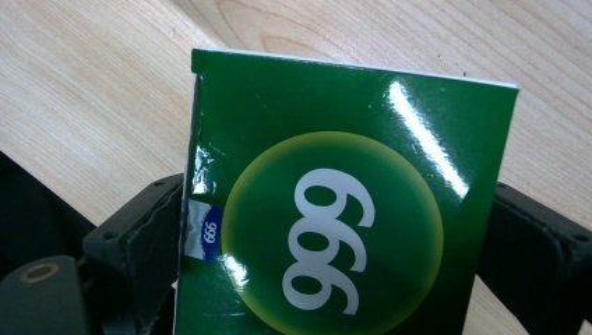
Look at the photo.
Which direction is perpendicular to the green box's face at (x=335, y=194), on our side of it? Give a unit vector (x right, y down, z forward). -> [-0.09, 0.12, -0.99]
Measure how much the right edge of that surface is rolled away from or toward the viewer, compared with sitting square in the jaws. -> Toward by 5°
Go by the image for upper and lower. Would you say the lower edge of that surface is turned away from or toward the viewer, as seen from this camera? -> Away
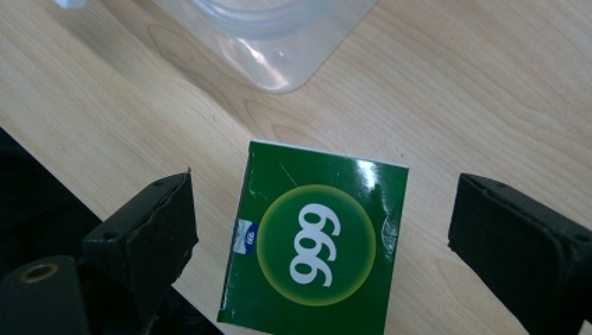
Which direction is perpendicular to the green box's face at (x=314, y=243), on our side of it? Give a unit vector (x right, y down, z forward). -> [-0.03, -0.08, -1.00]
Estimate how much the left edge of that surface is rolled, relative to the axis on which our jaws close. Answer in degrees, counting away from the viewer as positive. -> 2
